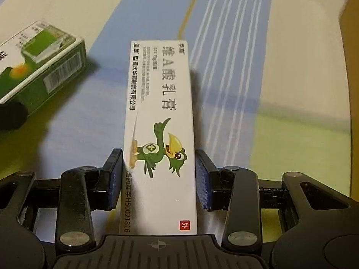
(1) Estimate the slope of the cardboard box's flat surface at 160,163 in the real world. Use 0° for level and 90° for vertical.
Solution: 3°
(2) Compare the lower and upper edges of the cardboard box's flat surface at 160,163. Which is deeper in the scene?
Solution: upper
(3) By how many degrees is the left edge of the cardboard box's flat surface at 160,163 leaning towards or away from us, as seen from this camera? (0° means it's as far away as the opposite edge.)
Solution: 0°
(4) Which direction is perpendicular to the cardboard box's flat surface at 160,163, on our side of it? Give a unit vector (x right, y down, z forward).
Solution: (0.06, -0.38, -0.92)
